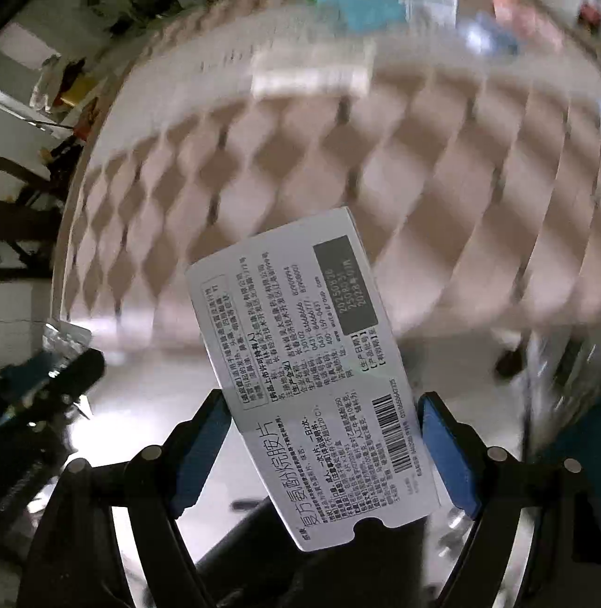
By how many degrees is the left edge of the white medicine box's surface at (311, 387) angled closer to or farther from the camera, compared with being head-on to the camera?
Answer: Farther by 2 degrees
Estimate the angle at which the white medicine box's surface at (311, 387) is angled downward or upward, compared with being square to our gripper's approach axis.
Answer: Up by 17 degrees
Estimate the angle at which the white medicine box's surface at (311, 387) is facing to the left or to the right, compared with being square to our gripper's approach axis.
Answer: 0 degrees
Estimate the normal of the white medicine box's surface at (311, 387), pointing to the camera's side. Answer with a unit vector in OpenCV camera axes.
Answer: (-0.07, -0.07, -1.00)
